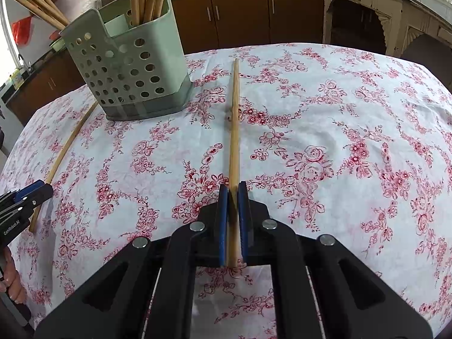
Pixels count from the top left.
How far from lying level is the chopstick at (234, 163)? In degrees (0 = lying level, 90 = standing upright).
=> 1 degree
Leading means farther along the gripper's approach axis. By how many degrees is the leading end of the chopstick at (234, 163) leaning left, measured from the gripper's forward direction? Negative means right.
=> -1
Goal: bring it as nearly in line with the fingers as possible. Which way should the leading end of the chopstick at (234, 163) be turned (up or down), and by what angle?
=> turn it down by 34 degrees
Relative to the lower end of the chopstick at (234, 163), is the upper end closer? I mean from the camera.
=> nope
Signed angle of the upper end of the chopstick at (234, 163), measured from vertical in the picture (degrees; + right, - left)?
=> 1
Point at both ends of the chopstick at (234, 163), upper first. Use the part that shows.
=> (236, 58) and (232, 267)
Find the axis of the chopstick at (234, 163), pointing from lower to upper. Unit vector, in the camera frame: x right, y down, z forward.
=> [0.04, -0.84, 0.54]
